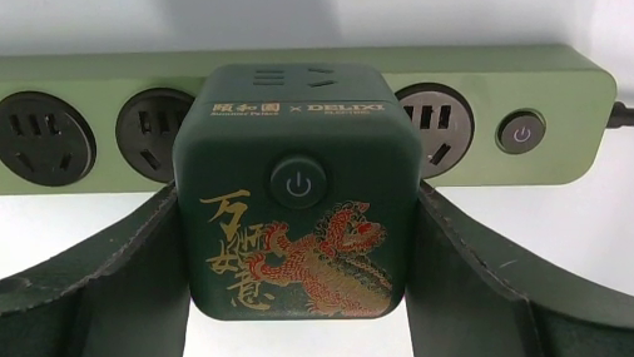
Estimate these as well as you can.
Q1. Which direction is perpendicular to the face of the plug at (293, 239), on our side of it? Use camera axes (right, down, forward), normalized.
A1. [0.06, 0.38, -0.93]

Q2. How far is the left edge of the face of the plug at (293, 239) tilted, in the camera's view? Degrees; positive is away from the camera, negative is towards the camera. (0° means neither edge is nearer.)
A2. -1

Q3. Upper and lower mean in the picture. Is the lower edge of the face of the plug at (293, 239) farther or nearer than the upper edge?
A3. farther

